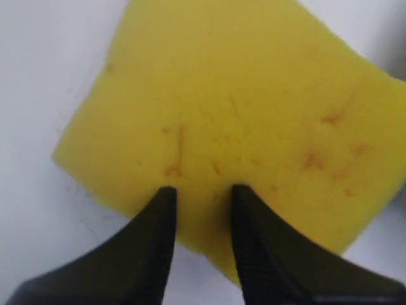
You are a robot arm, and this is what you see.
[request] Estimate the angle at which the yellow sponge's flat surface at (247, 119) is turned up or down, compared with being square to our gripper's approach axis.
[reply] 11 deg up
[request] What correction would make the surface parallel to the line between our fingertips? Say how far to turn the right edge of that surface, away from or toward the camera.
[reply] Turn it 1 deg away from the camera
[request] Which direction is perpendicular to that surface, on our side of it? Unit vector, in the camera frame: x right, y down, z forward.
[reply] (-0.01, 0.22, -0.98)
